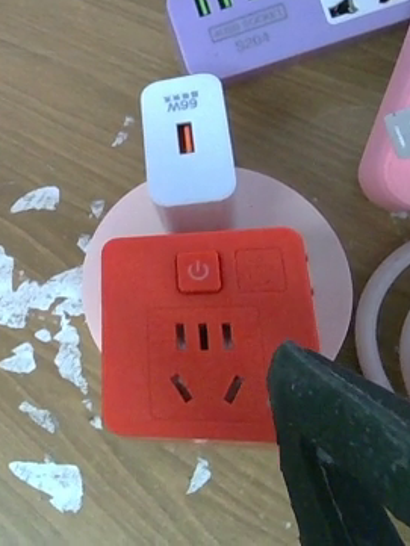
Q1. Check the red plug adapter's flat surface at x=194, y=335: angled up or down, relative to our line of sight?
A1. Up.

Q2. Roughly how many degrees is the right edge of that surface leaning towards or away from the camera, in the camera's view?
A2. 4° towards.

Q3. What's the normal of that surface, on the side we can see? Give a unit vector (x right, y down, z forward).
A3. [-0.06, -0.27, -0.96]

